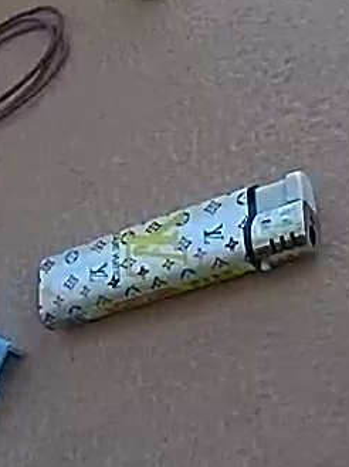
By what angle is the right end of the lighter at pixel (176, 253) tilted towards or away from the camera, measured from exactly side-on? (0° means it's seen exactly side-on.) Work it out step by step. Ends: right (319, 207); left (35, 302)
Axis, left to right (right, down, forward): x=0.88, y=-0.30, z=-0.38
Result: towards by 23 deg
